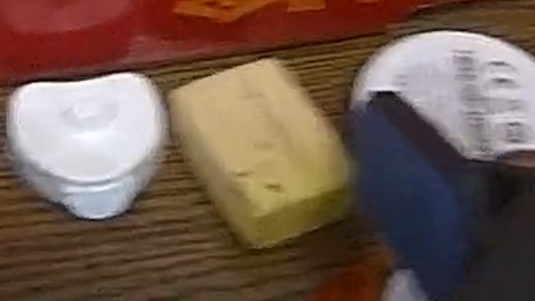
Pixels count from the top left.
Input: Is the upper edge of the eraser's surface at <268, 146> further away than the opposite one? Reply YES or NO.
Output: YES
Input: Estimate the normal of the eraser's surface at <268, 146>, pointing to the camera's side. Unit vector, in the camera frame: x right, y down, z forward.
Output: [0.08, -0.62, -0.78]
